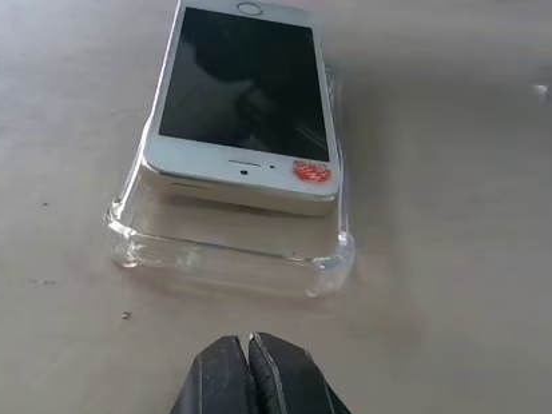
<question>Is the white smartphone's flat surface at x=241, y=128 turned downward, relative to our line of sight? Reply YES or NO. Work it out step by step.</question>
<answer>Normal (right, down, forward): [0.21, -0.74, -0.64]
Result: NO</answer>
